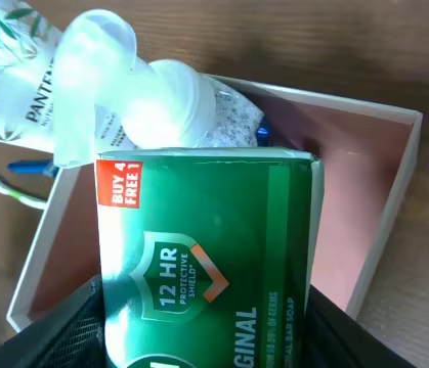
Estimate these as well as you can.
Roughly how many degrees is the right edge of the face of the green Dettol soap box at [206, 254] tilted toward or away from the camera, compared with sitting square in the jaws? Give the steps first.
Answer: Normal (right, down, forward): x=-0.12, y=0.11, z=-0.99
Line between the fingertips: x=1.00, y=0.01, z=0.04
Result: 10° toward
